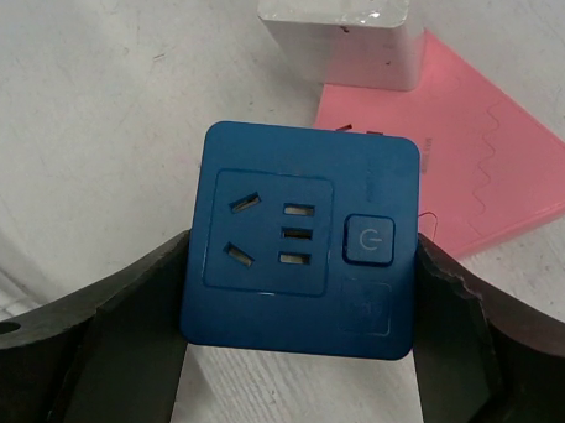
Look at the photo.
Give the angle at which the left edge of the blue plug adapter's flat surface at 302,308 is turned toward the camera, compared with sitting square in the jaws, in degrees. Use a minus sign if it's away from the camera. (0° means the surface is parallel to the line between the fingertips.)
2
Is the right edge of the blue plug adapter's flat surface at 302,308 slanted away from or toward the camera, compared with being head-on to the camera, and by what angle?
0 degrees
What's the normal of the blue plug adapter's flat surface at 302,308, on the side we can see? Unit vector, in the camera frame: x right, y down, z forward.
x=-0.04, y=-0.23, z=-0.97
